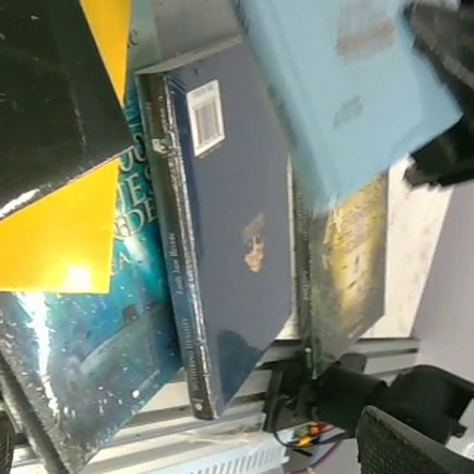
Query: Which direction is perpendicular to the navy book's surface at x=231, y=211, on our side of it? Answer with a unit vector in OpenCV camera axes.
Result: [0.89, 0.09, -0.44]
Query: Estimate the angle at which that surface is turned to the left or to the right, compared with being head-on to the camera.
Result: to the right by 63°
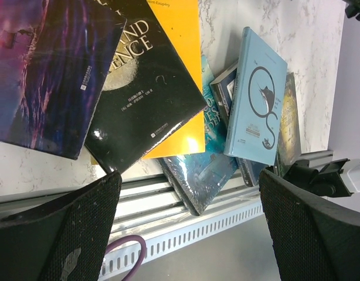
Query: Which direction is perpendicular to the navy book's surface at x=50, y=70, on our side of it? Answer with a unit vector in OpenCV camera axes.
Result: [0.42, 0.07, -0.90]
